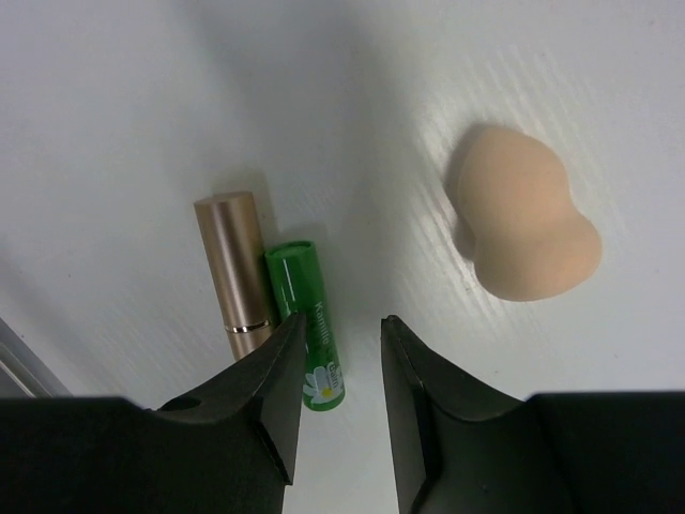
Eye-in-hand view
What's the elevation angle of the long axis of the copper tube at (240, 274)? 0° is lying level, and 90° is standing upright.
8 degrees.
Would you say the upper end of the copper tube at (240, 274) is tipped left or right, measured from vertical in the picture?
Left.
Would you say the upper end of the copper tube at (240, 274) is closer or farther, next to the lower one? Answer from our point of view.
Closer.
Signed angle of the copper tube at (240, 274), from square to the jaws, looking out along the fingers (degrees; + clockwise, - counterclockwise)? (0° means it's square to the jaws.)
-12
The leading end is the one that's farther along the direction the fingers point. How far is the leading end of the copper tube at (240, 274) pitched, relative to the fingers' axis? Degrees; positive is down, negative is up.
-51
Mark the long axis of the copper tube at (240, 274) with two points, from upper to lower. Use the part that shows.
(223, 194) and (257, 354)
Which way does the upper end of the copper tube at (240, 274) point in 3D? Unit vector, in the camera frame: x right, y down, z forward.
(-0.17, -0.97, -0.16)
